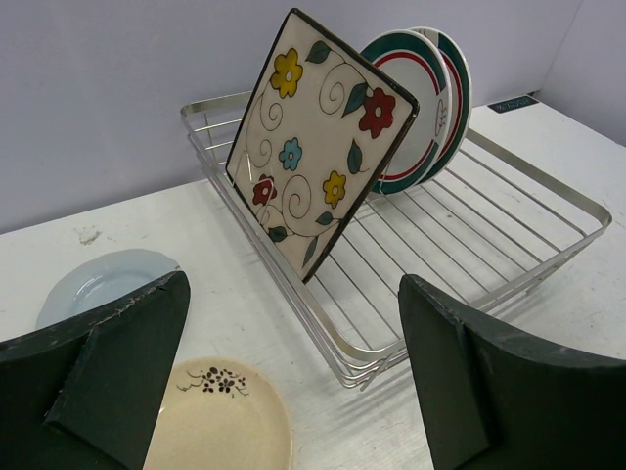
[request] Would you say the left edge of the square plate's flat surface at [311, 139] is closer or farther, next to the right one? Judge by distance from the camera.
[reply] Farther
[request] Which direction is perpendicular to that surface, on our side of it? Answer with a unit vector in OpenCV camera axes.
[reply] x=-0.73, y=0.03, z=-0.68
